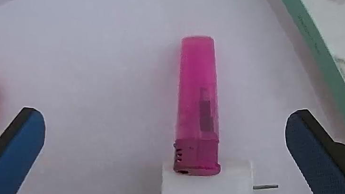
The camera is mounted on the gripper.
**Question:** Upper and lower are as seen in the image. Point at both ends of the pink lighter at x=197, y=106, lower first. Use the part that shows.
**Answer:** x=196, y=175 and x=197, y=36

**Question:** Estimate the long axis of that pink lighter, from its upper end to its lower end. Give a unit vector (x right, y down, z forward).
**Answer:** (-0.05, 0.85, -0.52)

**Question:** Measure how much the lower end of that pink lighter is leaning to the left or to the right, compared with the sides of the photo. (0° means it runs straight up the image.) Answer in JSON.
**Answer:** {"direction": "none", "degrees": 0}

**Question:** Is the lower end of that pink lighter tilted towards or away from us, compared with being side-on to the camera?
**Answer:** Towards.

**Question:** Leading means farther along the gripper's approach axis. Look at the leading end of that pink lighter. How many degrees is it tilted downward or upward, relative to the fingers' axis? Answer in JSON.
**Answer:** {"direction": "up", "degrees": 29}

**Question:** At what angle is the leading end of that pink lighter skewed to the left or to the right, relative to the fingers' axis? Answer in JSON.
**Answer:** {"direction": "right", "degrees": 5}

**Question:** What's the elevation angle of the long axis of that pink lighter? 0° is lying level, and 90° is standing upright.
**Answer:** 18 degrees.

